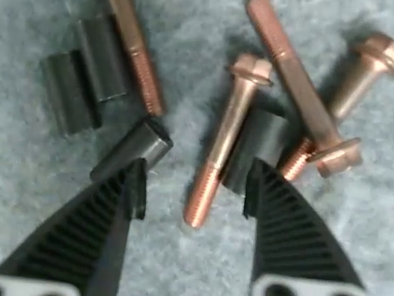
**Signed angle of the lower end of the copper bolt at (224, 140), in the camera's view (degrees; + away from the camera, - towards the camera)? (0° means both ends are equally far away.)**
13

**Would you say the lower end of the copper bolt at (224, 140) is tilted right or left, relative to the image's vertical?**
left

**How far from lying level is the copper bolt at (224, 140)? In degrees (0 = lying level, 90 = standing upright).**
5°

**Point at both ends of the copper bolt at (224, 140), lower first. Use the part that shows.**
(189, 225) and (258, 57)

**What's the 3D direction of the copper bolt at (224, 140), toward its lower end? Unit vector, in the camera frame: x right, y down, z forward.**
x=-0.36, y=0.90, z=0.25

